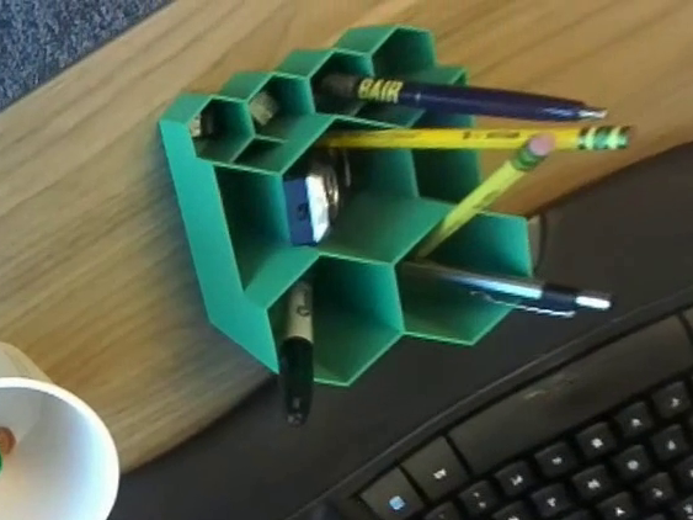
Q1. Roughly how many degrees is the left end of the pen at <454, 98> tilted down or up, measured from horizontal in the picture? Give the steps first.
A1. Ends: left <320, 84>; right <605, 114>
Result: 6 deg up

